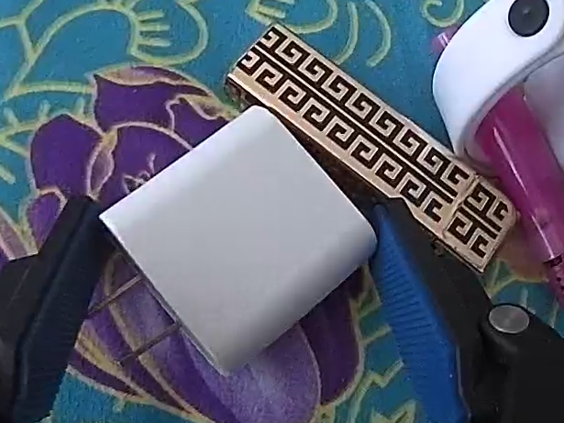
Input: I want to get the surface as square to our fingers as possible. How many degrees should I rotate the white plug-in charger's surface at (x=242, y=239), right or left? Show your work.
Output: Normal (right, down, forward): [0.18, -0.25, -0.95]
Fingers: [-0.09, -0.51, 0.85]
Result: Turn it 6° left
